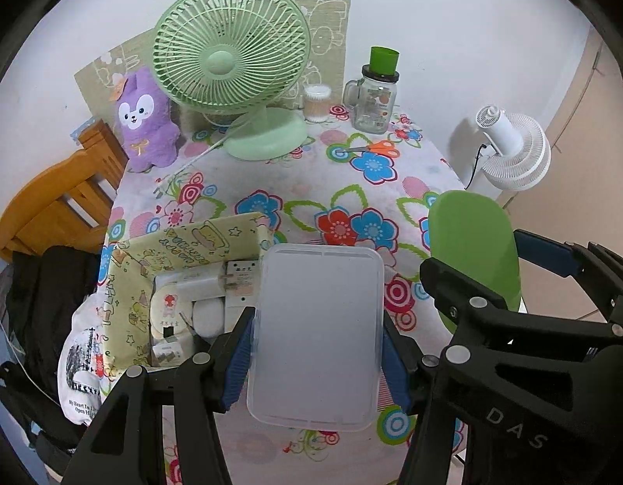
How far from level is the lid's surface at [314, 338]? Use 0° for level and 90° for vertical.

8 degrees

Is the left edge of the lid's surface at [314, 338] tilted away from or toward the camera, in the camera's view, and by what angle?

Away by 4 degrees

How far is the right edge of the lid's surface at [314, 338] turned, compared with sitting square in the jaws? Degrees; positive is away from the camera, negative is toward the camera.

-5

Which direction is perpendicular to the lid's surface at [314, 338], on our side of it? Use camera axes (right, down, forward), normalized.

[-0.08, -0.38, -0.92]

